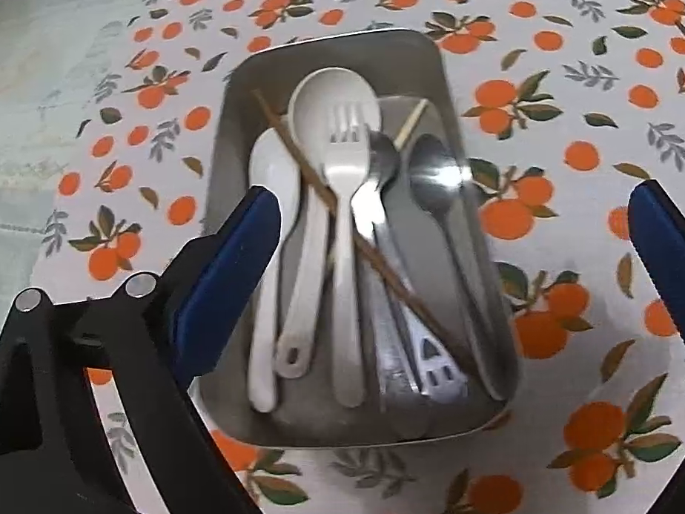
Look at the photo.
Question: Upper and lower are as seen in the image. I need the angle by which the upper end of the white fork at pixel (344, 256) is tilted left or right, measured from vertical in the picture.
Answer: 0°

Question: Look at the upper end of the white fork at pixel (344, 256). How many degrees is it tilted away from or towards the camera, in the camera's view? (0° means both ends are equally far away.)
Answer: away by 13°

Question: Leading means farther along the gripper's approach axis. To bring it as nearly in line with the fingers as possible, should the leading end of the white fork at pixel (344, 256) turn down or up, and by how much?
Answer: turn it down by 39°

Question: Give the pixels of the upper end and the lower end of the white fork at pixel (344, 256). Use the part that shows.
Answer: (348, 103) and (349, 407)

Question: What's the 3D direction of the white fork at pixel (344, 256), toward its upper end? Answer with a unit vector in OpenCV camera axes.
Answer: x=0.02, y=-0.98, z=0.20

